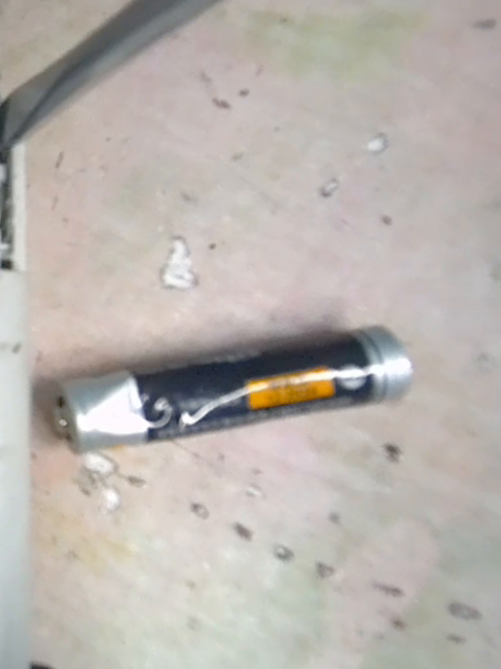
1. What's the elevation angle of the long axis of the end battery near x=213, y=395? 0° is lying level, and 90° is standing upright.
1°
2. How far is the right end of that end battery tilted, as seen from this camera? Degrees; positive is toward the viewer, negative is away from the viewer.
-21
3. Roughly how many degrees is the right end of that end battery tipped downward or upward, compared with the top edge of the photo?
Upward by 11°
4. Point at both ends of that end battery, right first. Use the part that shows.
x=409, y=357 and x=56, y=425
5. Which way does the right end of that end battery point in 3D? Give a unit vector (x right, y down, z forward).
x=0.89, y=-0.21, z=0.40
